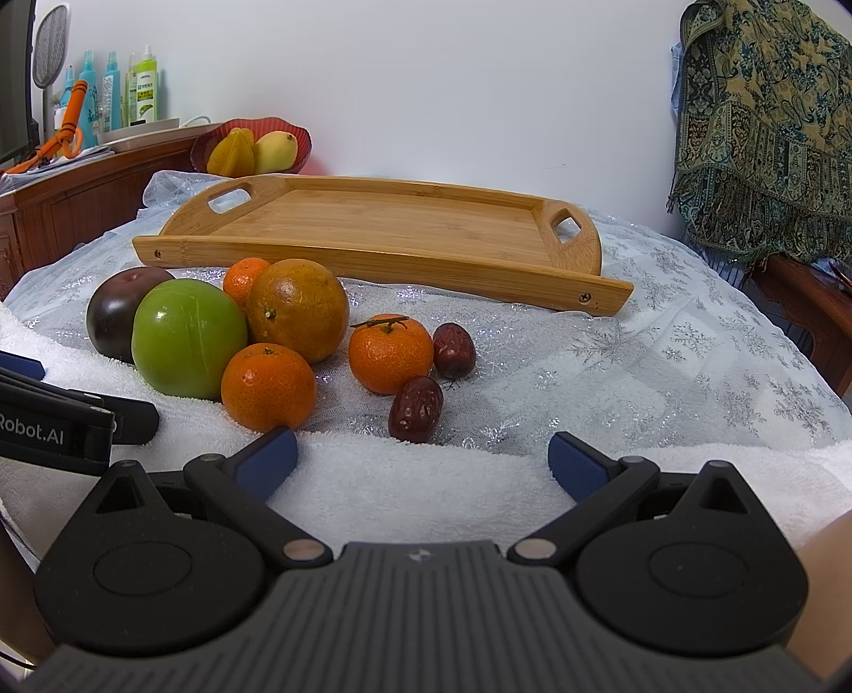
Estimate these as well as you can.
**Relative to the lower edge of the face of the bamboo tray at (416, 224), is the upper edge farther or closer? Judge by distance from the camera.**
farther

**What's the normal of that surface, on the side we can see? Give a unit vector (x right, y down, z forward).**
[0.07, -0.83, -0.55]

